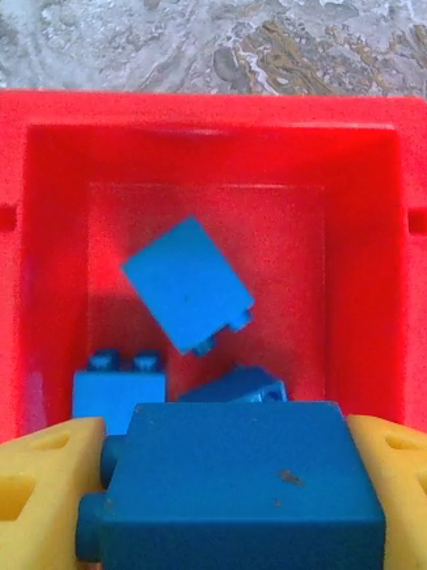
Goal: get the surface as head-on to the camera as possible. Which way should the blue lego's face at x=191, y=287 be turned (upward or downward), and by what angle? 0 degrees
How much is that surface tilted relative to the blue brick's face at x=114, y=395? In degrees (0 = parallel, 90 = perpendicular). 3 degrees
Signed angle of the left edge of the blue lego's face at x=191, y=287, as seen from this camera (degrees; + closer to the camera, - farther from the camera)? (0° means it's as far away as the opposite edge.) 0
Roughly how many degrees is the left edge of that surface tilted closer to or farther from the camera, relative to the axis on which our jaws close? Closer by 4 degrees
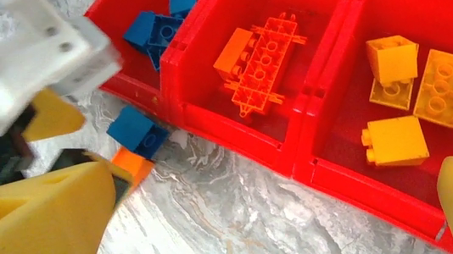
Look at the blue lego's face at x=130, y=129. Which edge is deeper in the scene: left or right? Left
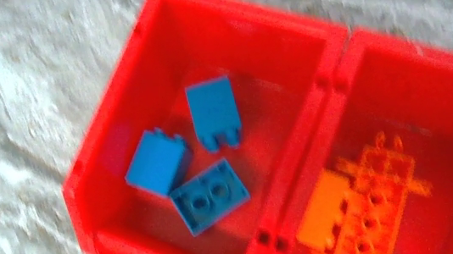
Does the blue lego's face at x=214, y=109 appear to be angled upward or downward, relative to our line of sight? Up
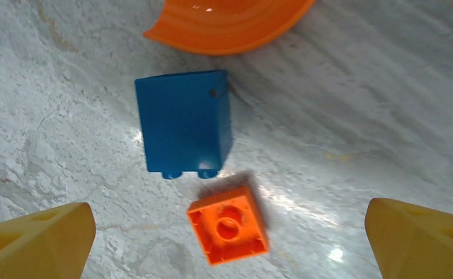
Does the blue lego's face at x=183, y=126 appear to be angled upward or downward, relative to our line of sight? Down
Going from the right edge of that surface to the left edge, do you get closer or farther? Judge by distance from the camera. Farther
